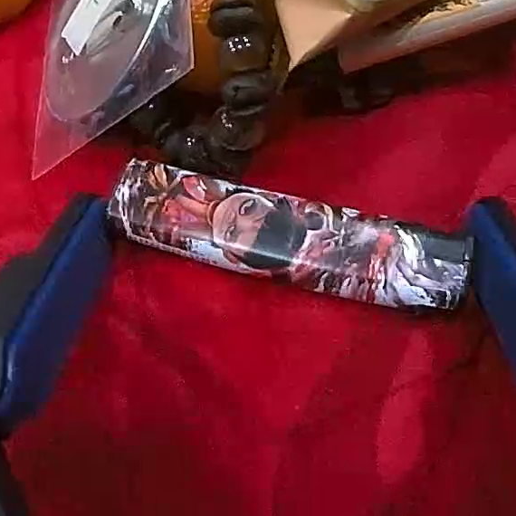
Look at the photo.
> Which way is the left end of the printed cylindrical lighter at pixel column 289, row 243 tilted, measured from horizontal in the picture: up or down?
up
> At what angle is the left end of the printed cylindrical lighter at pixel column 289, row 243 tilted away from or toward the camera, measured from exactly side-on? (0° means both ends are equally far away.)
away from the camera by 5 degrees
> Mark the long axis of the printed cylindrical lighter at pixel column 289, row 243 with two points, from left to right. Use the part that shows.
column 111, row 193 and column 470, row 279
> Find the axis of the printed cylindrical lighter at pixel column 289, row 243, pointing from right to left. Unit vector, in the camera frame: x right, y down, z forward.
[-0.96, -0.25, 0.12]
